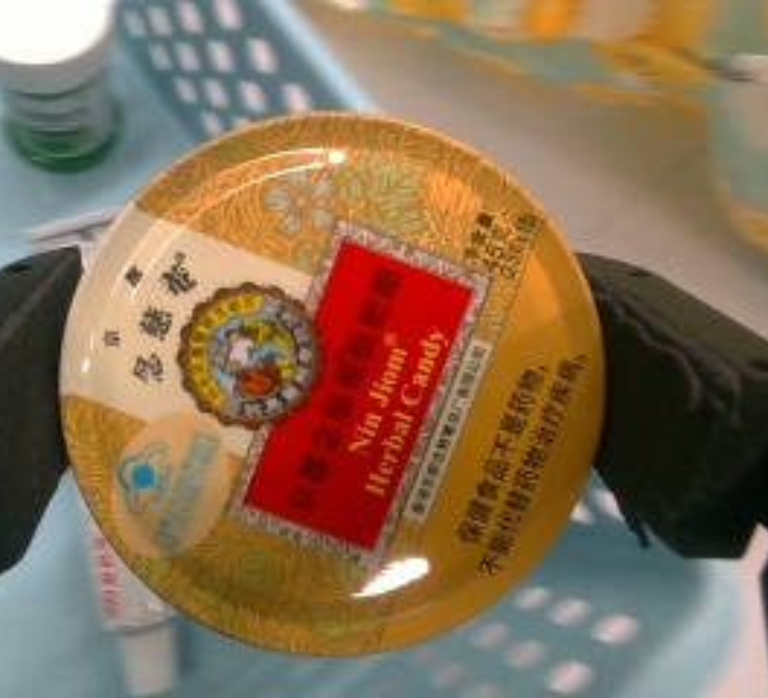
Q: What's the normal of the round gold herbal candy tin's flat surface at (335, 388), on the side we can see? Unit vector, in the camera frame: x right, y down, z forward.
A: (0.22, 0.03, -0.98)
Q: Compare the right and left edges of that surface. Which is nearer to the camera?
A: The left edge.
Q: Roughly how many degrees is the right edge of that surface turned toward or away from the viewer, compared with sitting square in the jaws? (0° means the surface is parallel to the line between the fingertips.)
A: Away from the viewer by 3°.
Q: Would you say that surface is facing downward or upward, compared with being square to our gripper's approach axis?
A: Upward.
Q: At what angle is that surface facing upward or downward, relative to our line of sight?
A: Downward by 5°.
